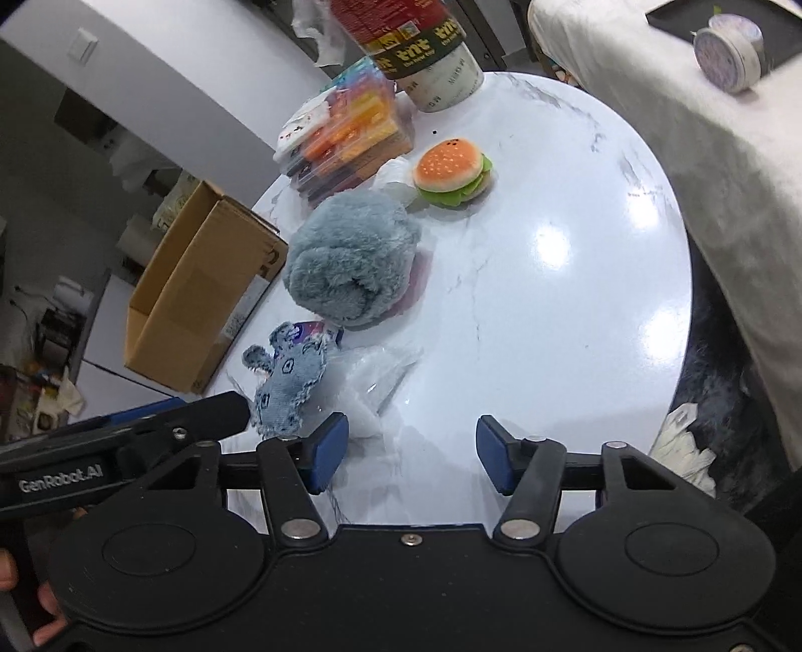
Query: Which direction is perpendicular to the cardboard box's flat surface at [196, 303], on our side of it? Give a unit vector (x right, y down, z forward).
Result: (0.52, 0.40, -0.75)
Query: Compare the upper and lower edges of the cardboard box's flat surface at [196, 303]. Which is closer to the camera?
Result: The upper edge
